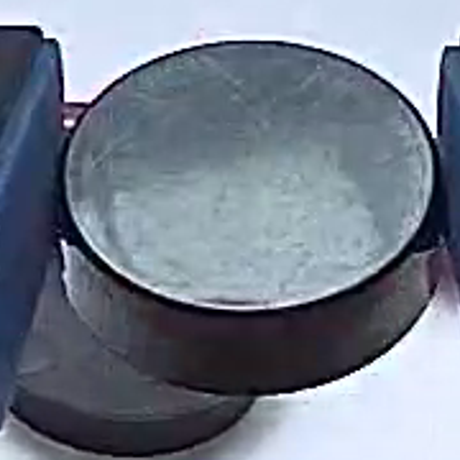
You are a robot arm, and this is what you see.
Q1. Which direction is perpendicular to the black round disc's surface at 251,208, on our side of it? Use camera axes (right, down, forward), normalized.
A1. [0.02, -0.66, -0.75]

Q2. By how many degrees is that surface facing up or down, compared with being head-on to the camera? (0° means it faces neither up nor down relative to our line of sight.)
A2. Up by 42°

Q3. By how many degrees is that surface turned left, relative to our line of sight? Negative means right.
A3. -2

